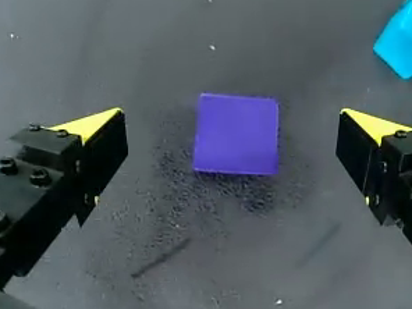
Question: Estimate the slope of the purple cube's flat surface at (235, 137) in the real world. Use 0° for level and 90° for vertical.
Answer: 3°.

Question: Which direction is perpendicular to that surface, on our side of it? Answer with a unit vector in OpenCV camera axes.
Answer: x=-0.01, y=-0.01, z=-1.00

